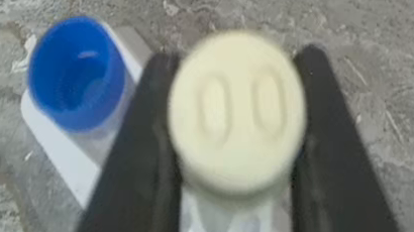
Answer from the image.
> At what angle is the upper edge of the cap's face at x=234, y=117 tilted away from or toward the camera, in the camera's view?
14 degrees away.
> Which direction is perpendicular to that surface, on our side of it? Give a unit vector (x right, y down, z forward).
(-0.01, -0.24, -0.97)
